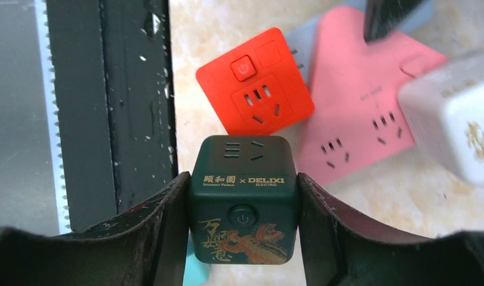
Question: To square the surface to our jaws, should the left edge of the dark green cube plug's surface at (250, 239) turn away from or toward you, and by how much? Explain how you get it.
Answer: Normal (right, down, forward): (-0.04, 0.46, -0.89)
Line between the fingertips: (1.00, 0.01, -0.03)
Result: 0 deg.

